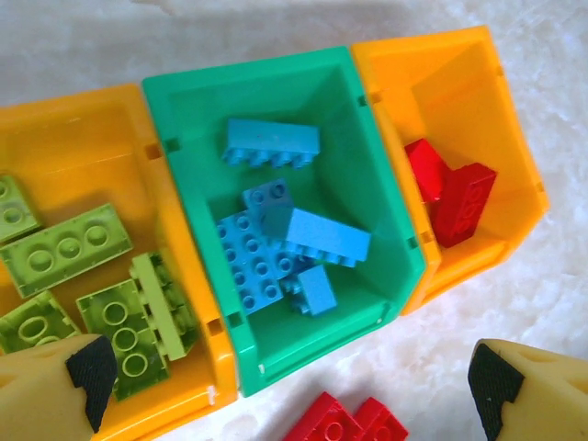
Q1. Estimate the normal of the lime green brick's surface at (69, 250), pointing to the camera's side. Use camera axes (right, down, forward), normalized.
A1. [0.34, -0.15, -0.93]

